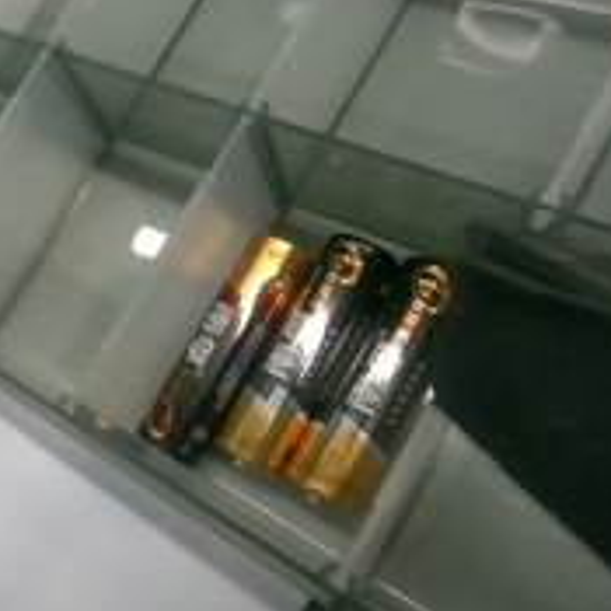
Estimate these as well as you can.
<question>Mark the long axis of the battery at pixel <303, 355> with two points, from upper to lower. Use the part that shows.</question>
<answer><369, 242> and <238, 465></answer>
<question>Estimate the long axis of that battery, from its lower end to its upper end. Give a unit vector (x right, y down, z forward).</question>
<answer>[0.47, -0.85, 0.24]</answer>
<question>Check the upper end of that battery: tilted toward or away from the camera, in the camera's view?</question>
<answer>away from the camera</answer>
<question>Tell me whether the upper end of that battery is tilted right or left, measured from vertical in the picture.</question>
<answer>right</answer>
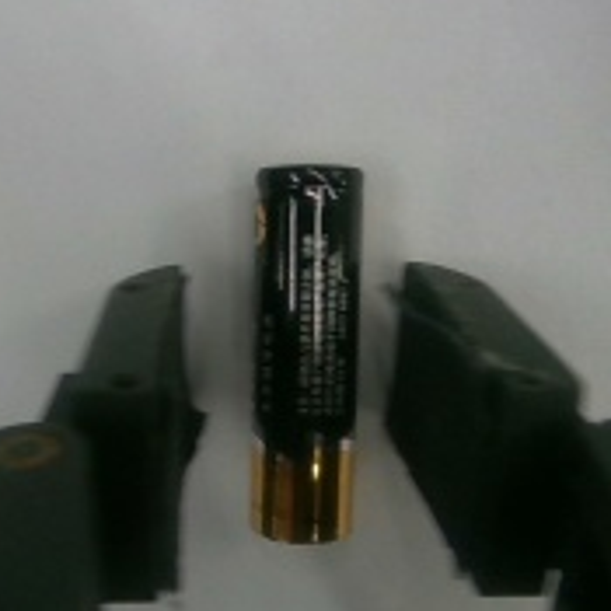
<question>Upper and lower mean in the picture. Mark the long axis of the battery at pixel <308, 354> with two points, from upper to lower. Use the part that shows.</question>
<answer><311, 165> and <304, 543></answer>
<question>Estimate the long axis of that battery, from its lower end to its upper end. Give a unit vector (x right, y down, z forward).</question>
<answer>[0.02, -1.00, -0.09]</answer>
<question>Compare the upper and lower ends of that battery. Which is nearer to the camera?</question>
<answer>the upper end</answer>
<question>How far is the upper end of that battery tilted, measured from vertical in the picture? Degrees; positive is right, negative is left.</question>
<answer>1</answer>
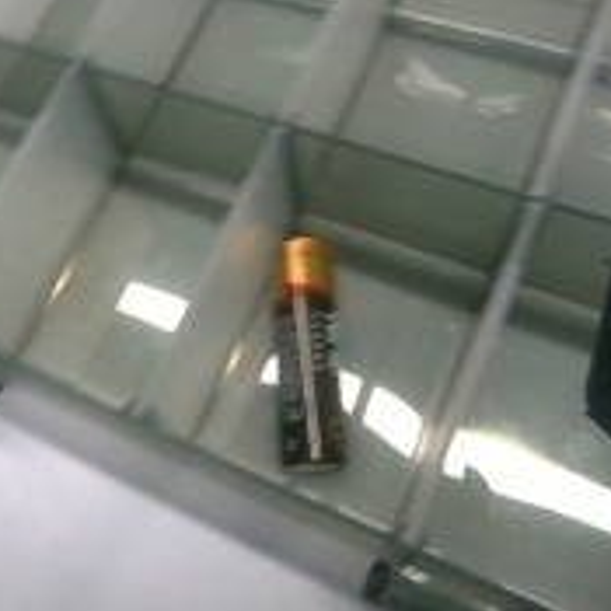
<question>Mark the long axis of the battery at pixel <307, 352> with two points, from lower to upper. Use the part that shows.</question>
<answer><309, 469> and <304, 238></answer>
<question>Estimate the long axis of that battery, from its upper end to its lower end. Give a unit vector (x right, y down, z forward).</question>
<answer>[0.02, 0.97, -0.22]</answer>
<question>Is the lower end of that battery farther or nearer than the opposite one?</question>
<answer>nearer</answer>
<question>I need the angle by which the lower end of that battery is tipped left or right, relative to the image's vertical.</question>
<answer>right by 1°</answer>
